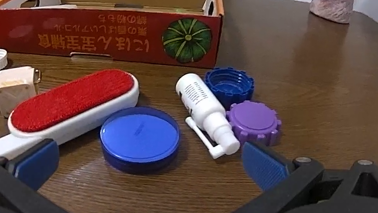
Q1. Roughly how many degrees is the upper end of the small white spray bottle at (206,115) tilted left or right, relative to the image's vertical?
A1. 28° left.

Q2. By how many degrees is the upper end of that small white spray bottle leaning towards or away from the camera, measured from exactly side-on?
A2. 33° away.

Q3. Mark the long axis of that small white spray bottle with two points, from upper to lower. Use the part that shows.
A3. (184,74) and (228,156)

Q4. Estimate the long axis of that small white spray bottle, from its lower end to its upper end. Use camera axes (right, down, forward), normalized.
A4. [-0.36, -0.72, 0.58]

